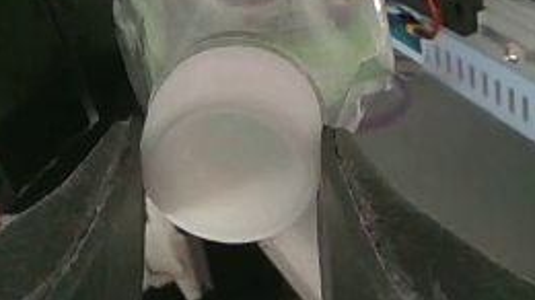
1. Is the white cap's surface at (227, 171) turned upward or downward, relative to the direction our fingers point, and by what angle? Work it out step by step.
Normal (right, down, forward): [-0.04, 0.42, -0.91]
Fingers: [-0.01, -0.85, 0.53]
Result: Up by 33 degrees.
